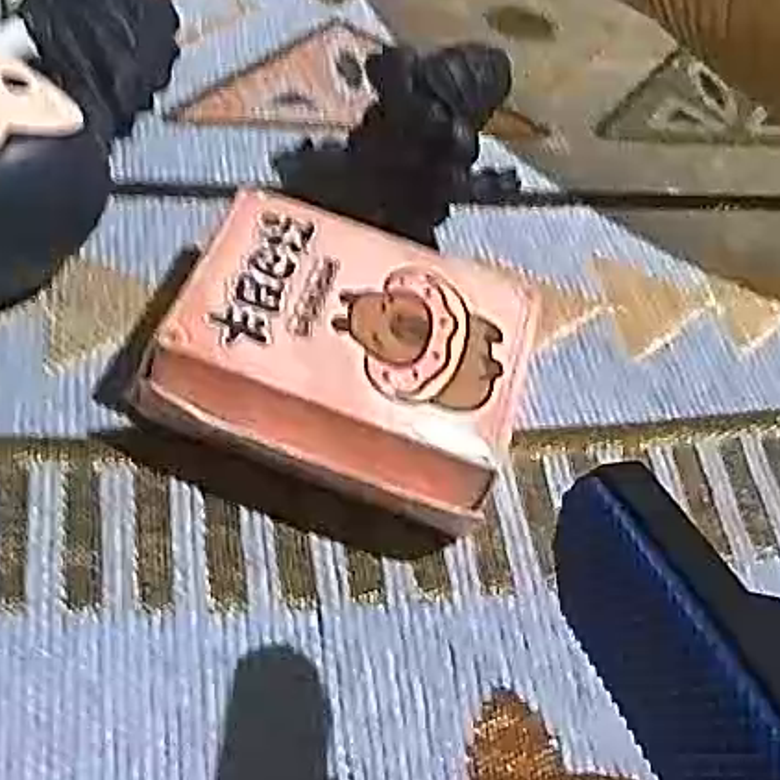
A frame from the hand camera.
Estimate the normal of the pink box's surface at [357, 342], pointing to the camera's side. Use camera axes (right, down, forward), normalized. [0.26, -0.58, -0.77]
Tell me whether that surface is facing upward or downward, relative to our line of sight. up
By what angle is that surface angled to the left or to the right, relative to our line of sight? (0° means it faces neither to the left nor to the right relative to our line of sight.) 17° right
